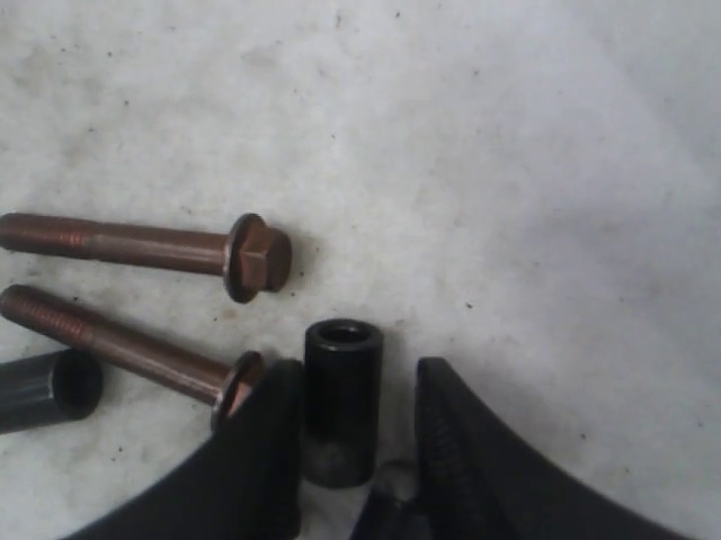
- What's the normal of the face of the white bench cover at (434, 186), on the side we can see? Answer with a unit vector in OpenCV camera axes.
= x=-0.16, y=0.20, z=-0.97
